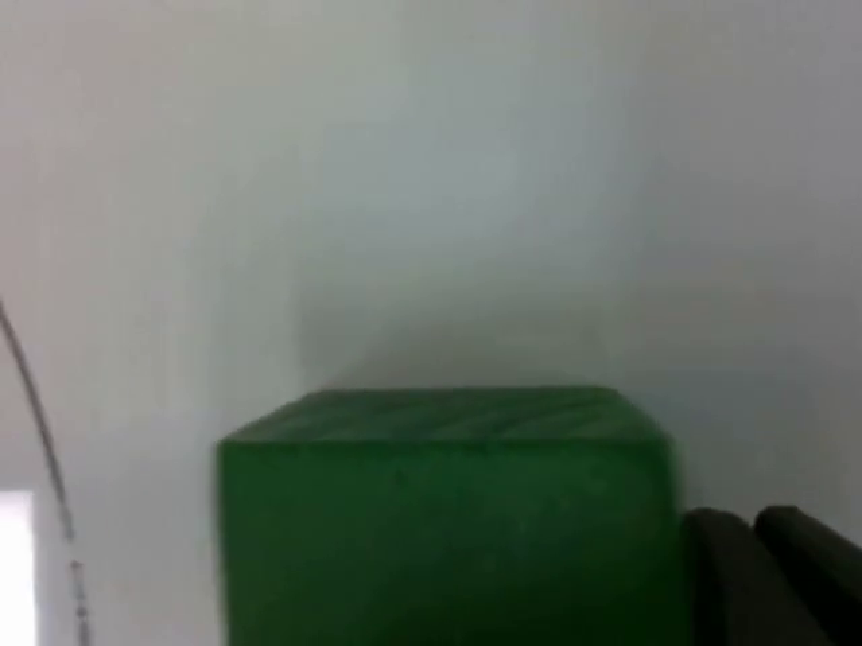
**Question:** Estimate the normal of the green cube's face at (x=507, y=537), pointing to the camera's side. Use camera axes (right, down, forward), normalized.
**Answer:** [-0.02, -0.06, -1.00]

